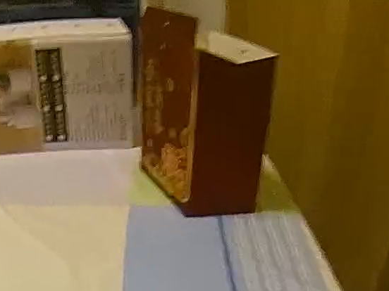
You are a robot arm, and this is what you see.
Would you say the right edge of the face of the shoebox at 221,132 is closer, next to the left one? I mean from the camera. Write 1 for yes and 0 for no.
0
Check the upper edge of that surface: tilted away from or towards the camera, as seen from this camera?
Towards
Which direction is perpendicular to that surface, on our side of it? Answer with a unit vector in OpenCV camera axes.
x=0.39, y=0.36, z=-0.85
